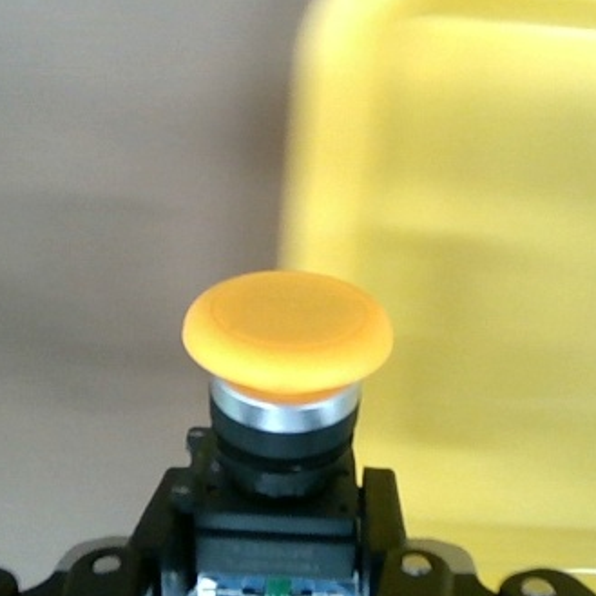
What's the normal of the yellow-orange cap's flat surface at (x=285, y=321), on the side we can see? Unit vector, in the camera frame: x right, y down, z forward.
x=0.01, y=-0.83, z=-0.56
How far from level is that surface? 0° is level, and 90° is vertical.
80°.
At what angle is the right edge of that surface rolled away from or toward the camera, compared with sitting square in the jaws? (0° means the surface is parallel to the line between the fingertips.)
2° away.
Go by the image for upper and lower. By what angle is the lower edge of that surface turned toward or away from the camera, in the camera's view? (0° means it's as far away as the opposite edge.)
54° toward.
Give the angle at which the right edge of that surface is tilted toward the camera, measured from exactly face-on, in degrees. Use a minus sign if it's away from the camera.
0
